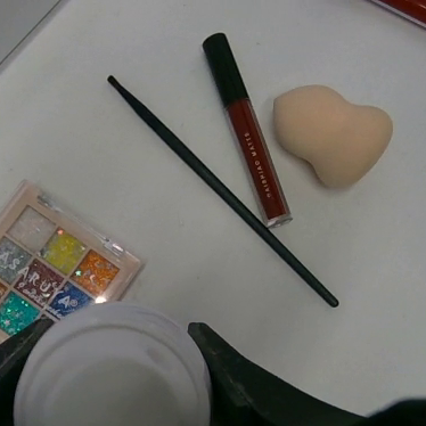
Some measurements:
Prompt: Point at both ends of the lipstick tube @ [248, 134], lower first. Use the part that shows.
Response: [281, 225] and [211, 35]

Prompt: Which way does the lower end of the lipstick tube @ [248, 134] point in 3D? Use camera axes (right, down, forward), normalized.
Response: (0.33, 0.93, -0.19)

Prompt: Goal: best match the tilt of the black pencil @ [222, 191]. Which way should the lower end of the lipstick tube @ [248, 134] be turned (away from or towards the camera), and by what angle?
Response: turn it away from the camera by 11°

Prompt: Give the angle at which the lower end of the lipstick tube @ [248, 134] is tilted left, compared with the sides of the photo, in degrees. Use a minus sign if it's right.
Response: -20

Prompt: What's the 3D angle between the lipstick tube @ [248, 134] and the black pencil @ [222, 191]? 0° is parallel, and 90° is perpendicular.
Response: 26°

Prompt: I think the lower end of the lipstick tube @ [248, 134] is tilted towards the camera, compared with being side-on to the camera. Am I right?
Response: yes

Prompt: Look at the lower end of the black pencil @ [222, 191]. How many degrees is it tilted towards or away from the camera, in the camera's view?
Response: towards the camera by 6°

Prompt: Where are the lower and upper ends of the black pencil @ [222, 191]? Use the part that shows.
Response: [336, 306] and [108, 77]

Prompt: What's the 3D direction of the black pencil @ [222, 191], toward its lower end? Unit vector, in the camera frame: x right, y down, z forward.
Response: (0.70, 0.71, -0.07)

